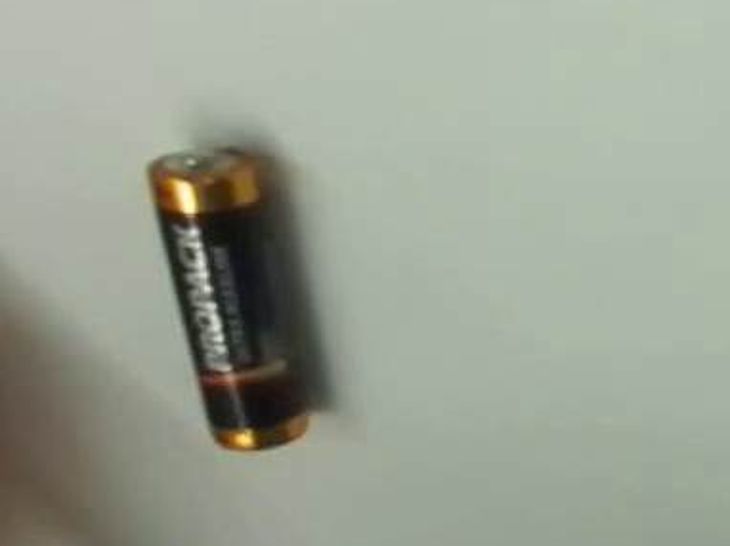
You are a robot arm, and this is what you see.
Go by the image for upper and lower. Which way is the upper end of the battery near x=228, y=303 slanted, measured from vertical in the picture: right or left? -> Left.
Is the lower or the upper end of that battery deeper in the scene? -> Lower.
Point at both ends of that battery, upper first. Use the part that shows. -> x=195, y=151 and x=261, y=449
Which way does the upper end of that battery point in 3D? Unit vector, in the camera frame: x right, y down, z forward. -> x=-0.11, y=-0.94, z=-0.33
